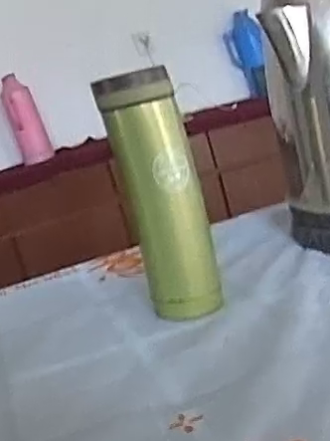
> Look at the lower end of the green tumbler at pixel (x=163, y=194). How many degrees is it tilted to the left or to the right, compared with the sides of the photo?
15° right
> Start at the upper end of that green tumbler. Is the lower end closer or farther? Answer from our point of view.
farther
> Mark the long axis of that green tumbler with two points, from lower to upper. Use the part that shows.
(x=190, y=318) and (x=126, y=73)
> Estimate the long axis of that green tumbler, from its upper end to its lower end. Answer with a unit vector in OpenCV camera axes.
x=0.22, y=0.96, z=0.18
